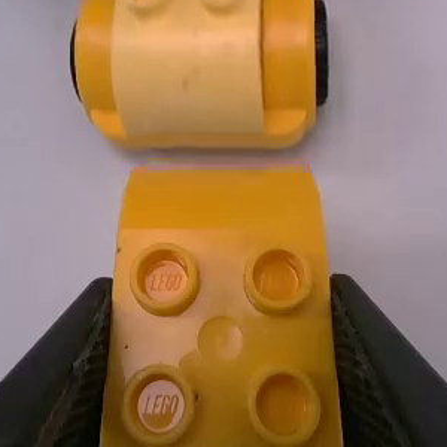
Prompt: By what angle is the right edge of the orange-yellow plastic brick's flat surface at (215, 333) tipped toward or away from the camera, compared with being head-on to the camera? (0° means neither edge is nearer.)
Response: 3° toward the camera.

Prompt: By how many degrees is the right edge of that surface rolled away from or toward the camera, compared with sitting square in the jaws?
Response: 1° toward the camera.

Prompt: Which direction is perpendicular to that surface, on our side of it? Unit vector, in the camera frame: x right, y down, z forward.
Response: (-0.03, -0.26, -0.96)

